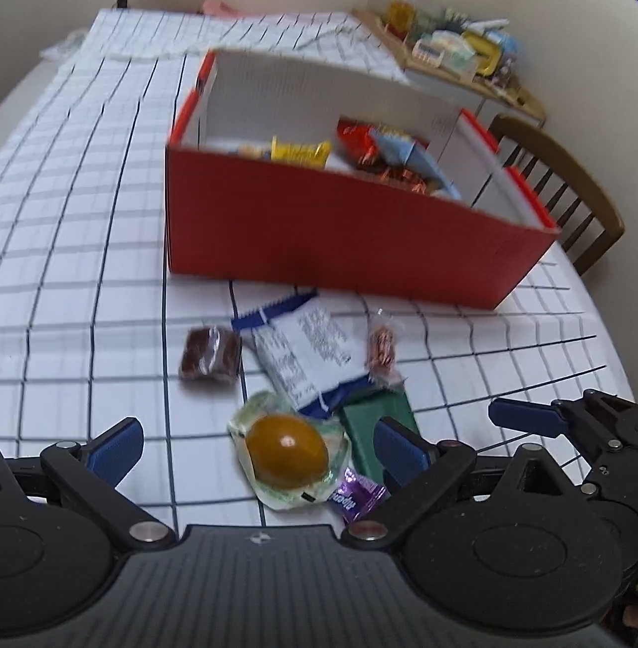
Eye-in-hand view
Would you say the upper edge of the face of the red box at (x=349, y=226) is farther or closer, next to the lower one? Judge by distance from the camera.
Closer
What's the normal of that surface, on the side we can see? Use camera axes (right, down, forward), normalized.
(0.04, 0.87, -0.49)
